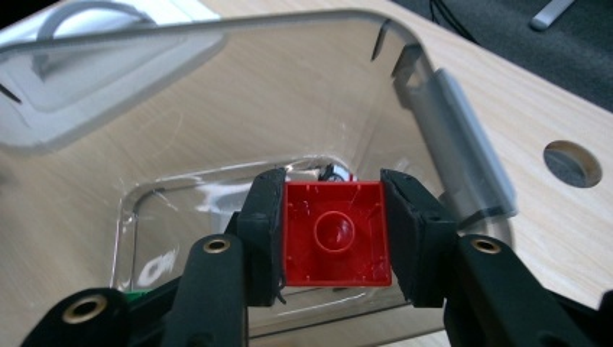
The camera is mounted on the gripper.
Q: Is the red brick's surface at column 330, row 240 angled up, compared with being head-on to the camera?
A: yes
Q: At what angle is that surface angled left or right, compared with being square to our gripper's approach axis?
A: left by 4°
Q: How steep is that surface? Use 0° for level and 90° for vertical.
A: 6°
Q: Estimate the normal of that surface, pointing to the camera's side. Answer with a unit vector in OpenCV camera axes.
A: (-0.04, -0.39, -0.92)
